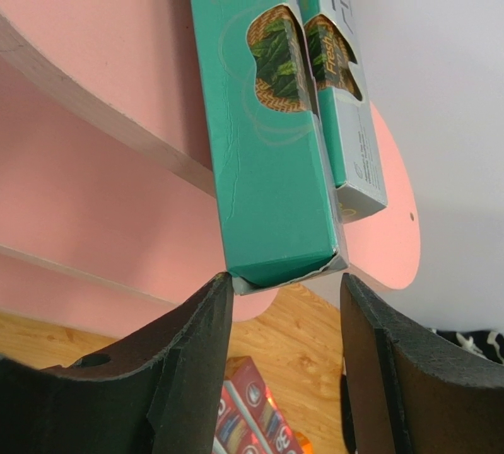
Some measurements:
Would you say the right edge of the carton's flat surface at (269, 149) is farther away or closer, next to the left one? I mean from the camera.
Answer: Closer
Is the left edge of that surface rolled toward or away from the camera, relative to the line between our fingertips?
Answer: Away from the camera
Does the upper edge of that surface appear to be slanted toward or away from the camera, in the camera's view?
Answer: Away from the camera
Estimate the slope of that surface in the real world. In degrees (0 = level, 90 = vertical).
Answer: 66°
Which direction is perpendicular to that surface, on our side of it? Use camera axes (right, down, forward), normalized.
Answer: x=-0.31, y=-0.24, z=-0.92
